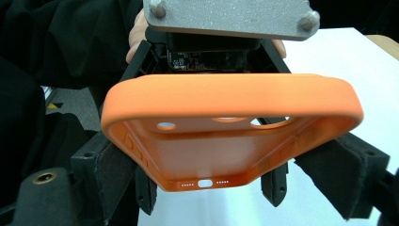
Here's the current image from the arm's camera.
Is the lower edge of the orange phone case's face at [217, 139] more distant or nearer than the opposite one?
More distant
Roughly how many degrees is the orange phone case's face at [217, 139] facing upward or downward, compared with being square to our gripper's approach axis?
Downward by 44 degrees
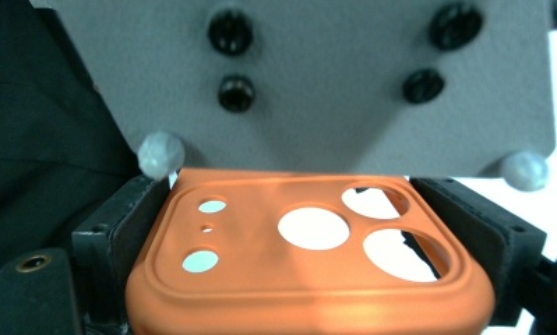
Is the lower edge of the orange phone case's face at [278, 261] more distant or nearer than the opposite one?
Nearer
